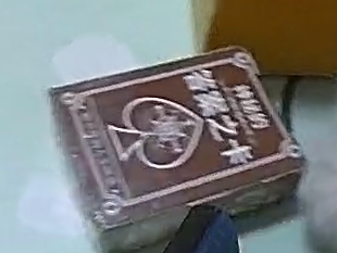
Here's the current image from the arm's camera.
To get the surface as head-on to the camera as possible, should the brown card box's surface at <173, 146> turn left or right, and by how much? turn it 7 deg left
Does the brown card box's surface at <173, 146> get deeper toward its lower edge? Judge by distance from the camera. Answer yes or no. no
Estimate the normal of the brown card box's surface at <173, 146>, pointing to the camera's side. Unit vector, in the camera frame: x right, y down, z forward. (0.10, -0.51, -0.85)
